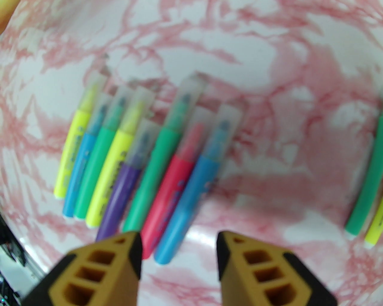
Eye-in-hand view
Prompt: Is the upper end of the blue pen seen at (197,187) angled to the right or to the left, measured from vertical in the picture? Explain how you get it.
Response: Ends: upper (233,106); lower (158,263)
Result: to the right

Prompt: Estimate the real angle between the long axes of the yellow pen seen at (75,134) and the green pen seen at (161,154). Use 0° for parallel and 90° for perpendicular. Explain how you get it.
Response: Ends: lower (58,198); upper (100,72)
Axis, upper to lower (right, down, forward): x=-0.43, y=0.89, z=0.13
Other ends: upper (195,75); lower (130,234)
Other axis, lower to upper: x=0.39, y=-0.92, z=-0.09
Result: 3 degrees

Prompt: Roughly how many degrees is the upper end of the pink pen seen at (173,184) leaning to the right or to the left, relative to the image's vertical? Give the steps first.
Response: Ends: upper (206,109); lower (140,257)
Result: to the right by 24 degrees

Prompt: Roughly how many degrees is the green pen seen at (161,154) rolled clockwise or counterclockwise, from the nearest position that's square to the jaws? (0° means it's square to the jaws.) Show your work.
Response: Ends: upper (195,75); lower (130,234)
Axis, lower to upper (right, down, forward): x=0.39, y=-0.92, z=-0.09
Fingers: x=-0.05, y=-0.50, z=0.87
Result: clockwise by 25 degrees

